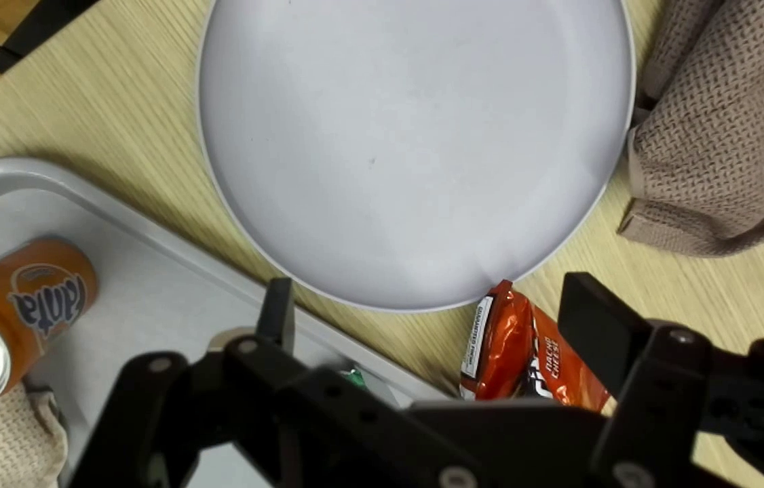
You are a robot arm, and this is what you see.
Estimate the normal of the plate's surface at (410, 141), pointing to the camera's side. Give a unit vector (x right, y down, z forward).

x=0.18, y=0.25, z=-0.95

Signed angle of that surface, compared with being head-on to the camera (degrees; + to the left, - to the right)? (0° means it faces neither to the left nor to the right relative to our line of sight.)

-13

